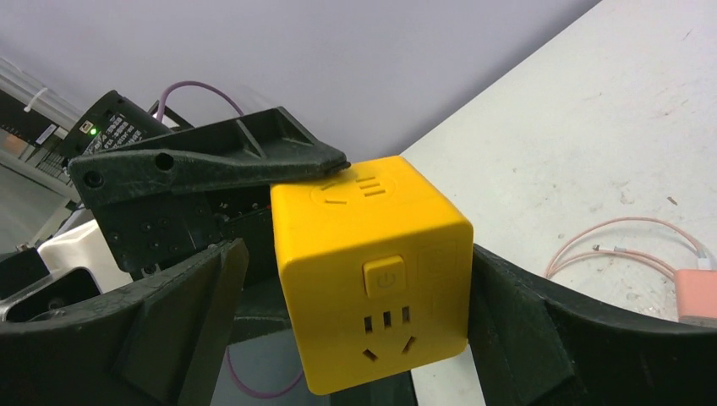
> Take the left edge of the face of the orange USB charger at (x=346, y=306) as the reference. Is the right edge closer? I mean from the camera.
No
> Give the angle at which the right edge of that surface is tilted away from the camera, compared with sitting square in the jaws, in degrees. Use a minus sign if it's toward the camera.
11
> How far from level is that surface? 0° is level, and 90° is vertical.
85°
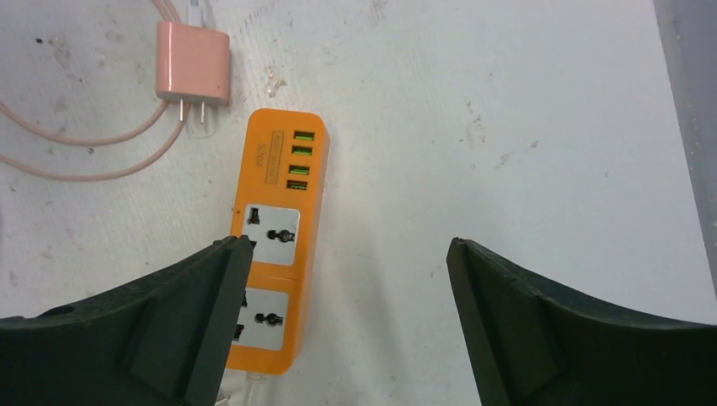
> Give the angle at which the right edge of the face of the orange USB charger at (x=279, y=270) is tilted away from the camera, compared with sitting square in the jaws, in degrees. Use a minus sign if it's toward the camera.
11
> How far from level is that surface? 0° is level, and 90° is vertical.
5°
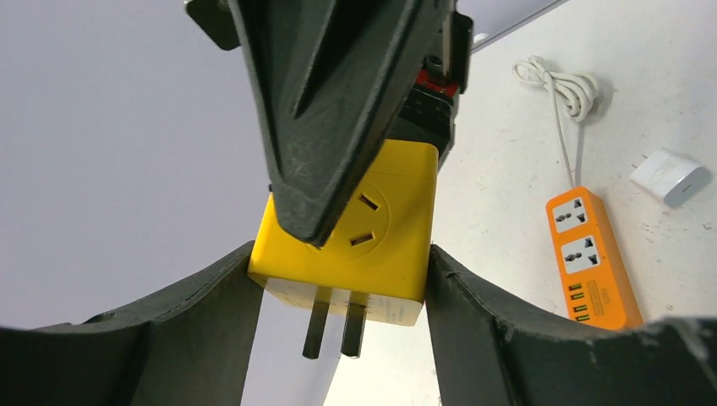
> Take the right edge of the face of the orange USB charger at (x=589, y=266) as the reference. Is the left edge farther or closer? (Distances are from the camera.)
Farther
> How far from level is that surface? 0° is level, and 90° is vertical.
1°
